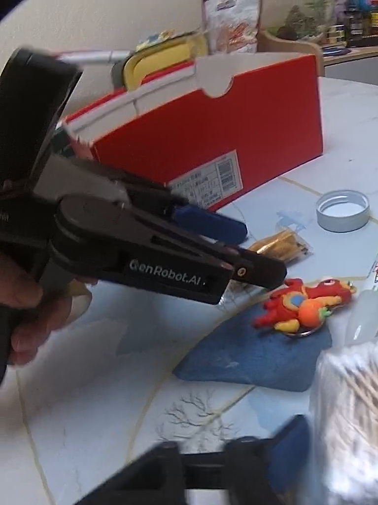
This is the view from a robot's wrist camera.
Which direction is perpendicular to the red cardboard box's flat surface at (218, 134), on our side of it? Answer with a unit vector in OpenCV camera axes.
(0.44, 0.38, -0.82)
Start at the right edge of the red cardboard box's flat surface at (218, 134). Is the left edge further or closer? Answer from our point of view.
closer
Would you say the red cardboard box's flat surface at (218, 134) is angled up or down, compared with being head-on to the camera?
down
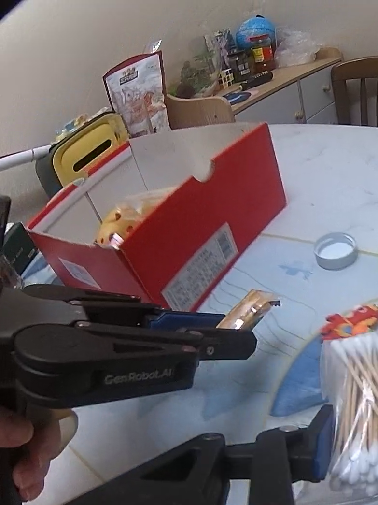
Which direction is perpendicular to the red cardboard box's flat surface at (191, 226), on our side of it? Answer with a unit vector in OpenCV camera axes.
(0.67, 0.13, -0.73)
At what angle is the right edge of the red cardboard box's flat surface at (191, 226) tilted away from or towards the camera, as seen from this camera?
away by 42 degrees
